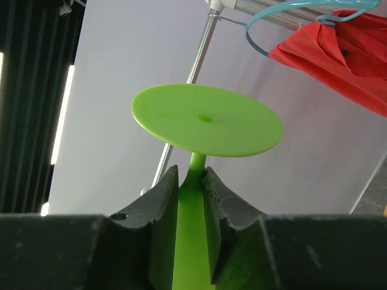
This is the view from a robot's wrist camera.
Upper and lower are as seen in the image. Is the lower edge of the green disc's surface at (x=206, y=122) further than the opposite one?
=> No.
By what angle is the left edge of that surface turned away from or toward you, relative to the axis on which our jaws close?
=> Toward me by 7 degrees.
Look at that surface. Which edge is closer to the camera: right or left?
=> The left edge.
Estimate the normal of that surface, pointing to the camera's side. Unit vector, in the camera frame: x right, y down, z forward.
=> x=0.13, y=-0.76, z=-0.63
